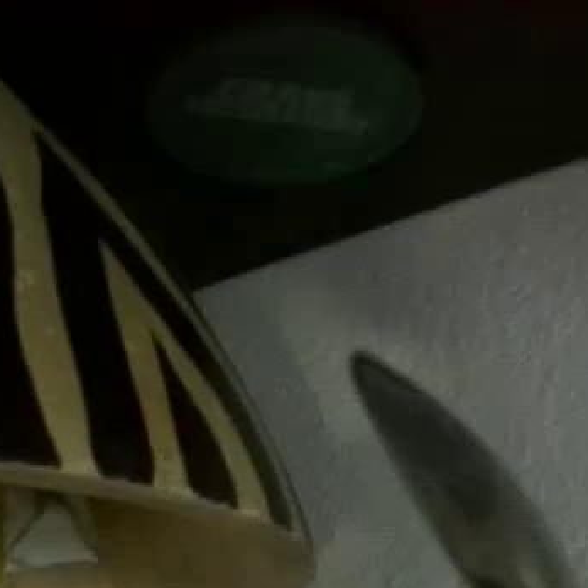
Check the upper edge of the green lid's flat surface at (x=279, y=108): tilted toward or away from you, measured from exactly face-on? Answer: toward
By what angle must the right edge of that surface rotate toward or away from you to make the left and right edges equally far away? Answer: turn it toward me by 4°
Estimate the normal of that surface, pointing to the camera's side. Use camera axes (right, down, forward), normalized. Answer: (0.04, 0.92, -0.40)
